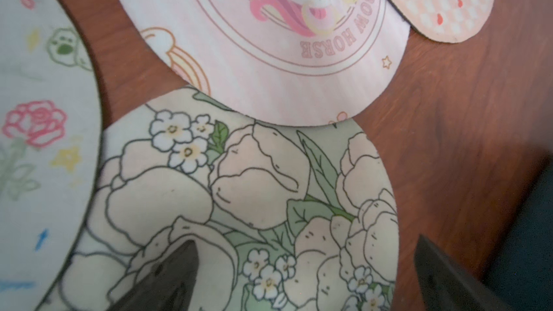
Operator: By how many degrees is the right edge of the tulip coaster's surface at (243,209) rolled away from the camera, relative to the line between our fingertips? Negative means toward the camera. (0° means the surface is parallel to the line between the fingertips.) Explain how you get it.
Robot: Normal (right, down, forward): (0.28, 0.09, -0.96)
Line between the fingertips: (0.99, 0.01, -0.14)
Result: 24
